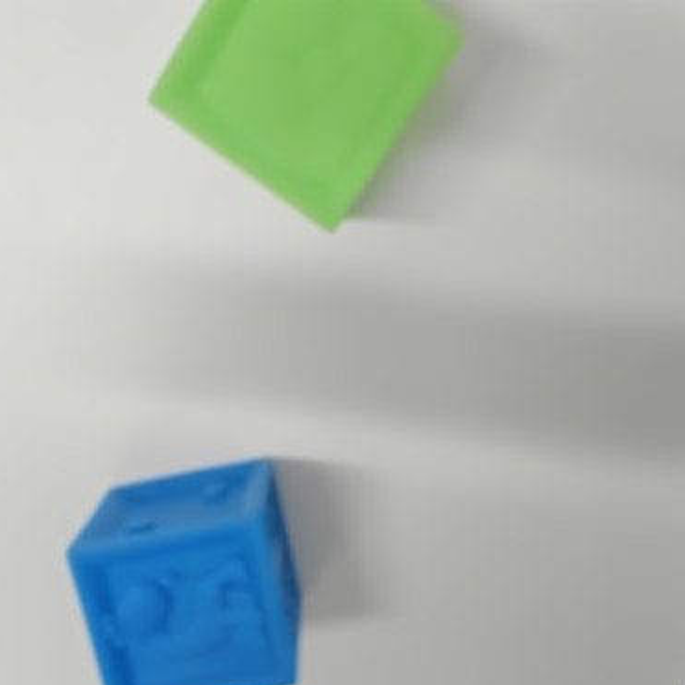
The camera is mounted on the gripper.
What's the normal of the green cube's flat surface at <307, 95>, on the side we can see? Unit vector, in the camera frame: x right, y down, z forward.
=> [0.02, 0.21, -0.98]
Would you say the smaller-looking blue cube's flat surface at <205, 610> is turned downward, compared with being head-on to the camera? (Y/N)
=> Y
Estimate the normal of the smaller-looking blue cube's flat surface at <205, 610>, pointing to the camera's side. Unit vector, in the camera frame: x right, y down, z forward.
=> [0.05, 0.13, -0.99]
